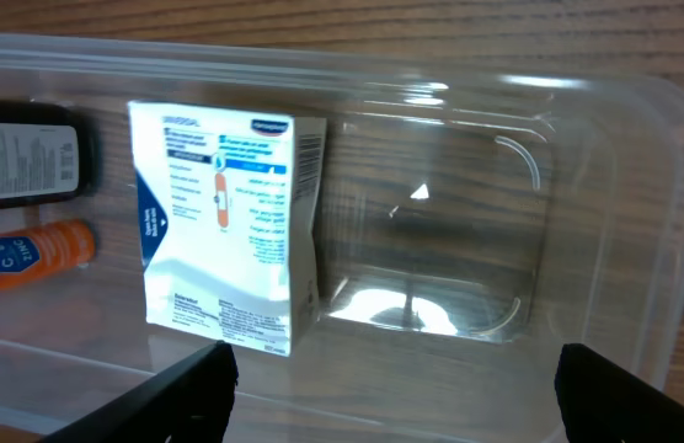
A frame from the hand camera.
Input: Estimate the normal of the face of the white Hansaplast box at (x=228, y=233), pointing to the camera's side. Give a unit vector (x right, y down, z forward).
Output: x=-0.31, y=0.22, z=-0.93
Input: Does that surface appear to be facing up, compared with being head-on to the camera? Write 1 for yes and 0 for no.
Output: 0
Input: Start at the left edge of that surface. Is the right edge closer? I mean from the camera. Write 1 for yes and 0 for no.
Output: 1
